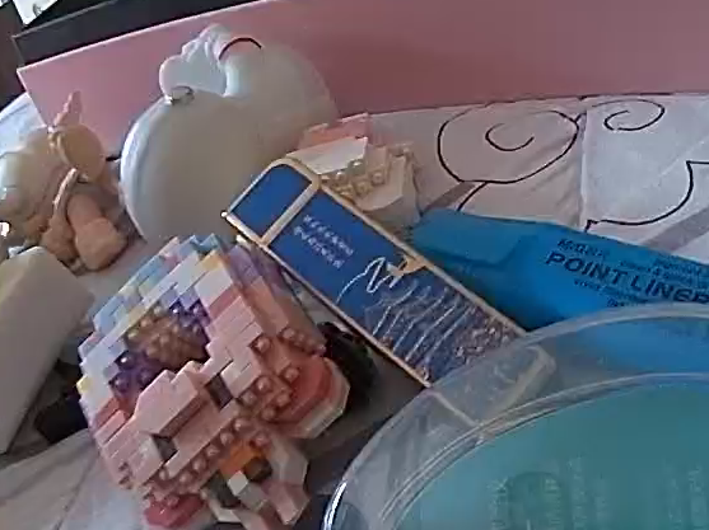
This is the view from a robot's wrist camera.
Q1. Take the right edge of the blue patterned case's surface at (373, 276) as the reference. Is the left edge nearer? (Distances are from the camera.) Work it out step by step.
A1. Normal (right, down, forward): [-0.32, -0.41, -0.85]
Result: nope

